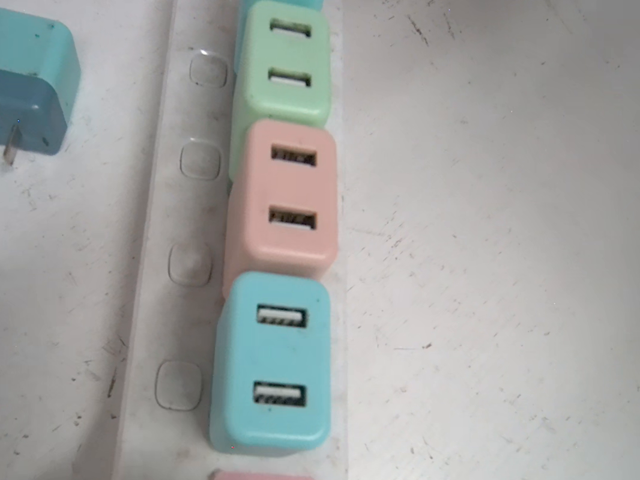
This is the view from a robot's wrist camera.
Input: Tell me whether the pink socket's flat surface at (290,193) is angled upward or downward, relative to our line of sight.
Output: up
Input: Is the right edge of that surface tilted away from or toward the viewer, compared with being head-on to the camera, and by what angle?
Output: away by 15 deg
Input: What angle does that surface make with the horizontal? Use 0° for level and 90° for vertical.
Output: 2 deg
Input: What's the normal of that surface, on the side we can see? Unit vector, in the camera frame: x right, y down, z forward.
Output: x=0.28, y=-0.46, z=-0.84
